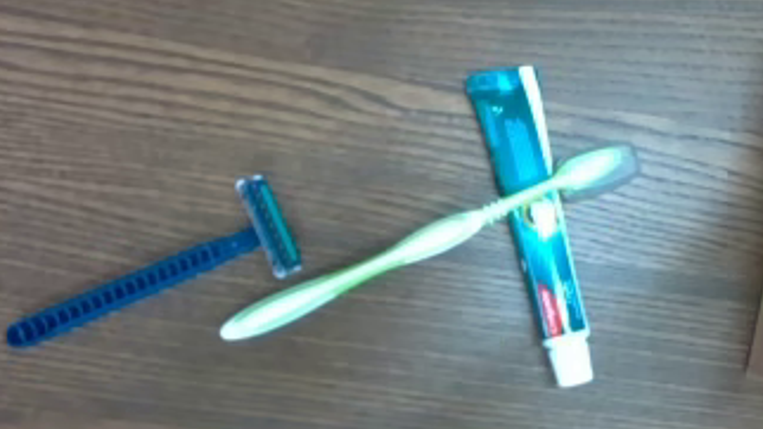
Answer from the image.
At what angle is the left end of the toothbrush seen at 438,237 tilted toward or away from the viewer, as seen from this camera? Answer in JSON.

{"direction": "away", "degrees": 5}

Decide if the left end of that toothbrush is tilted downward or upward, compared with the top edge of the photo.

Down.

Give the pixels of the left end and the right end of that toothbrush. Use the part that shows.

221,335 and 632,150

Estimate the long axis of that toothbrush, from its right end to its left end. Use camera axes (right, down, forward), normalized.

(-0.90, 0.41, 0.13)

